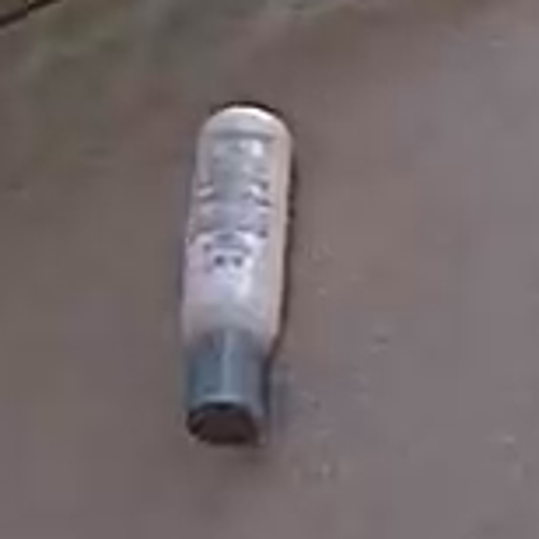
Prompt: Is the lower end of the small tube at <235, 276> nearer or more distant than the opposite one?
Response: Nearer.

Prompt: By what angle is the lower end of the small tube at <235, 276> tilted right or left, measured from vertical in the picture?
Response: 3 degrees left.

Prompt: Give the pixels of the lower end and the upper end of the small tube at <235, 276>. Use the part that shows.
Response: <230, 446> and <245, 106>

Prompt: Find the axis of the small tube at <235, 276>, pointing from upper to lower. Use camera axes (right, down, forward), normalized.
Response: x=-0.03, y=0.82, z=-0.57

